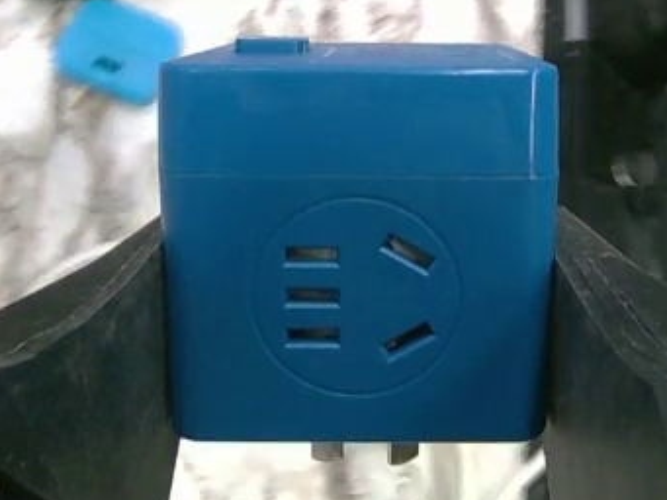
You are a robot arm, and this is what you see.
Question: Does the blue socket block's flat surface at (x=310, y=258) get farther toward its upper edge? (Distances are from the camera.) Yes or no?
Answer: no

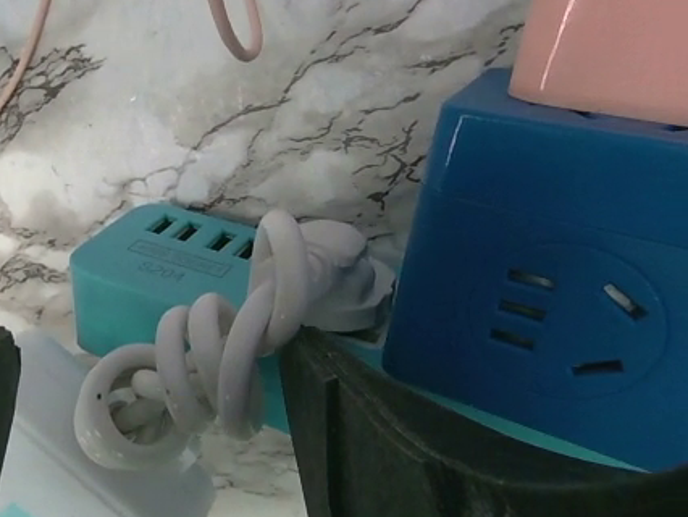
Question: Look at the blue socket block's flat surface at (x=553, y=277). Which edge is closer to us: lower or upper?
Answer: upper

